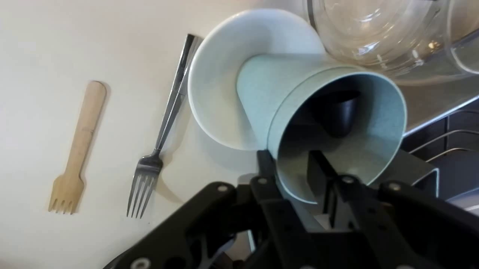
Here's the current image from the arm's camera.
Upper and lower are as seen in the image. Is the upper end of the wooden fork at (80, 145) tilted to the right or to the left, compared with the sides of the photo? to the right
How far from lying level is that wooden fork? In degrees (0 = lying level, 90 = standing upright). 0°
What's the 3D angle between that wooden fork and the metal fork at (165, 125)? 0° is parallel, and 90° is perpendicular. 2°
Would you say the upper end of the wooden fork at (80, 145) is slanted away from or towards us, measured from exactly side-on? towards us
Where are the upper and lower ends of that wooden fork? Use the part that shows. (97, 81) and (61, 213)
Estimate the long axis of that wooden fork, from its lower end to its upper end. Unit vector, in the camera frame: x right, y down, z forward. x=0.43, y=-0.84, z=-0.35
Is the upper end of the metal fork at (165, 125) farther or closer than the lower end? closer
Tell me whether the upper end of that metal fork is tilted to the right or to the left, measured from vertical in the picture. to the right
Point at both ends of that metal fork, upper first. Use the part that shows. (196, 36) and (132, 217)
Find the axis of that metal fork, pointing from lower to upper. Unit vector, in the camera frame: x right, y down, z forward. x=0.40, y=-0.85, z=-0.35
